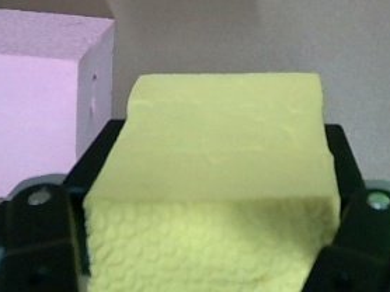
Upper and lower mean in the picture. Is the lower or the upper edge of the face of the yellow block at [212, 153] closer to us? the lower edge
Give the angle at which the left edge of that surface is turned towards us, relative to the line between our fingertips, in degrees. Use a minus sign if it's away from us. 1
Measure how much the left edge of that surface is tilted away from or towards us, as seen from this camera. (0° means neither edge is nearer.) 3 deg away from us
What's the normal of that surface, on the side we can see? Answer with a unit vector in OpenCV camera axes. x=-0.04, y=-0.86, z=-0.51
